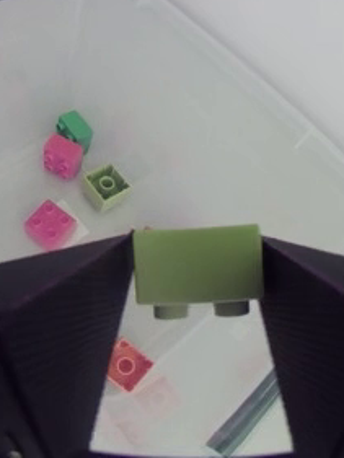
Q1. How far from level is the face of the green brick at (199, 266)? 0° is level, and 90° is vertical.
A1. 34 deg.

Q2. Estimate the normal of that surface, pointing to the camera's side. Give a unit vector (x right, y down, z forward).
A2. [-0.06, 0.07, -1.00]

